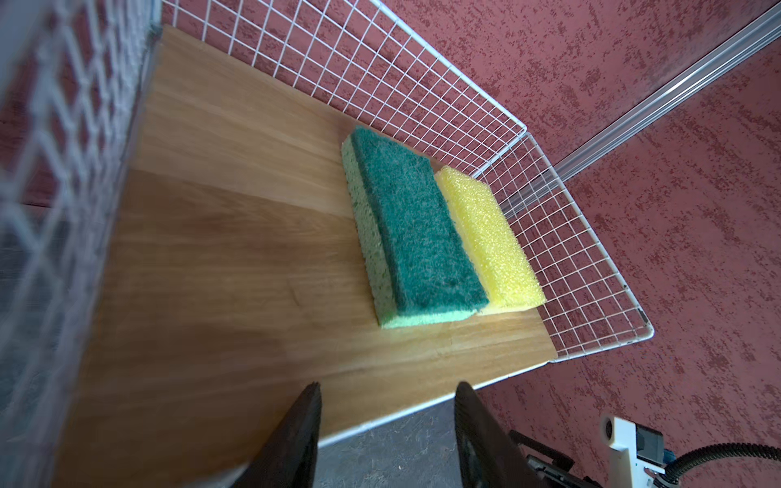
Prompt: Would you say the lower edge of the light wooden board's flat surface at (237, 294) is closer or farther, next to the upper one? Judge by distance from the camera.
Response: closer

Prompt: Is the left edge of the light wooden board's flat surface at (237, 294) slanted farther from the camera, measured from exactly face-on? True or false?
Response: false

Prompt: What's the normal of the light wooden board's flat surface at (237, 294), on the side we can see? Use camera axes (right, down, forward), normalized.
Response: [0.61, -0.49, -0.62]

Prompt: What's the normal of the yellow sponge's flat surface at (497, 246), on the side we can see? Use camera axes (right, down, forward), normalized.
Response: [0.59, -0.49, -0.64]

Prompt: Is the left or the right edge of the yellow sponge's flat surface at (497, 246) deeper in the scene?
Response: right

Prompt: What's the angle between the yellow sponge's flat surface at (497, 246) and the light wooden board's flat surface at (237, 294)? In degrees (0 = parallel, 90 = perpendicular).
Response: 2 deg

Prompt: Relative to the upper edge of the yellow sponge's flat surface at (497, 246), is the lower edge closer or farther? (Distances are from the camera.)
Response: closer

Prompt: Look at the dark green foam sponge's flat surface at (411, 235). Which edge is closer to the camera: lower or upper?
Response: lower

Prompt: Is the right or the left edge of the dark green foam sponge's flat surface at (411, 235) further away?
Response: right

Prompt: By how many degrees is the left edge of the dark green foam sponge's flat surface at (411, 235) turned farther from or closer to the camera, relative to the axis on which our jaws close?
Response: 36 deg closer

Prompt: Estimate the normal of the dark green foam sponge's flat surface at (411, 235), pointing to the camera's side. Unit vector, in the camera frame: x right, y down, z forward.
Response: [0.60, -0.48, -0.64]

